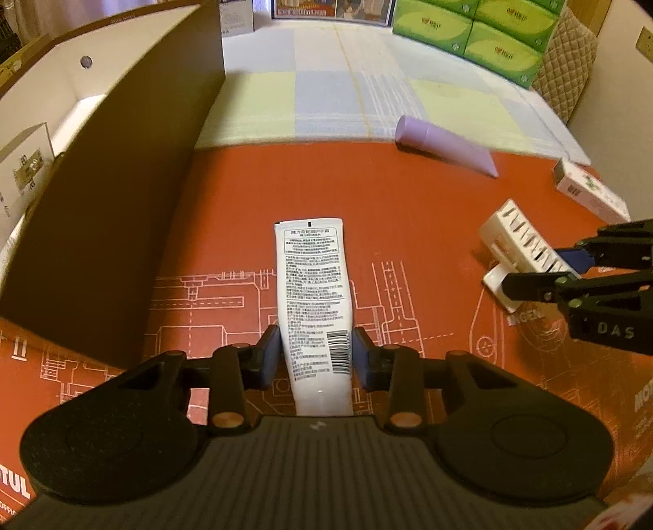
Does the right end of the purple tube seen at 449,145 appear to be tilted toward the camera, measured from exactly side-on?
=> No.
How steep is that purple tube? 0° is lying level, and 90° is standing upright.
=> 9 degrees.
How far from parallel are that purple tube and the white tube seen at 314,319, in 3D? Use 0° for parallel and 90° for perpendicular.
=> 77 degrees.
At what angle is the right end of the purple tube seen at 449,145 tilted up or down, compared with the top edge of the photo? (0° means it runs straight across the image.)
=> Down by 22 degrees.
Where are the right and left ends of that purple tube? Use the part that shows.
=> 500,169 and 396,126
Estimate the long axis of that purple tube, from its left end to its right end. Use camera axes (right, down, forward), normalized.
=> (0.96, 0.21, 0.15)
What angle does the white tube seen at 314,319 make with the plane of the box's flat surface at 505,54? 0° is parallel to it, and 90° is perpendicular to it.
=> 59 degrees.
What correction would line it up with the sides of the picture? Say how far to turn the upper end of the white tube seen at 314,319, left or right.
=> Turn it right by 5 degrees.
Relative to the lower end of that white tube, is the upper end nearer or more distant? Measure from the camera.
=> More distant.
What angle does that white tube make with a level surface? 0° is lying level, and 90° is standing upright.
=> 3 degrees.
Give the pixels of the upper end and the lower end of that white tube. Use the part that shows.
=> 305,219 and 324,418
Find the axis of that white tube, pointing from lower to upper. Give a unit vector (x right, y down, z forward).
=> (-0.11, -0.87, 0.48)
